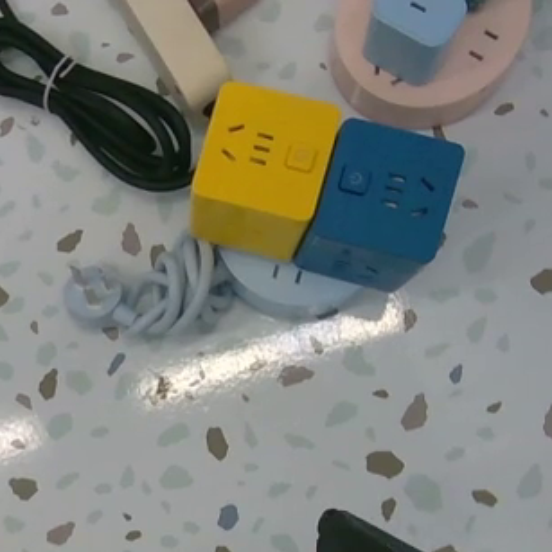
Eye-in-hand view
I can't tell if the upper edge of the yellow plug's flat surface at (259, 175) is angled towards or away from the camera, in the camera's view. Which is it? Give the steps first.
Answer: Normal (right, down, forward): [0.12, -0.29, -0.95]
Result: away from the camera
